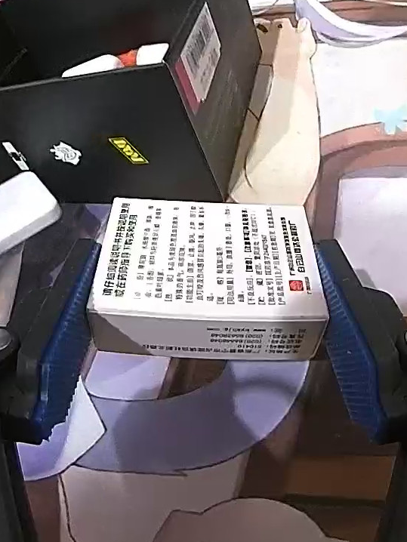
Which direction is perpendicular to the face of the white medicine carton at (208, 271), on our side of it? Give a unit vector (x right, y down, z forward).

[0.05, -0.61, -0.79]

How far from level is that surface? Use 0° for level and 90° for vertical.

21°

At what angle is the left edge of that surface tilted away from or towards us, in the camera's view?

towards us by 4°

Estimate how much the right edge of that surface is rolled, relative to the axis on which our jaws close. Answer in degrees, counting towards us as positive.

-3

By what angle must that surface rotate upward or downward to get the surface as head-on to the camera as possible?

turn it downward by 38°

